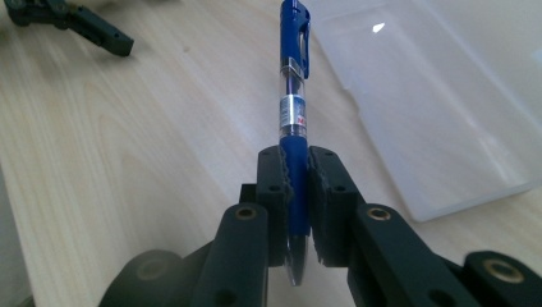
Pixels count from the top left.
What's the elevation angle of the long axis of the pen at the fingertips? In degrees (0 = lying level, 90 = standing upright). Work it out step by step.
Ends: upper <292, 0>; lower <299, 284>
Axis, lower to upper (right, down, forward): [0.01, -0.93, 0.37]
Up: [-0.09, -0.48, -0.87]
Result: 7 degrees
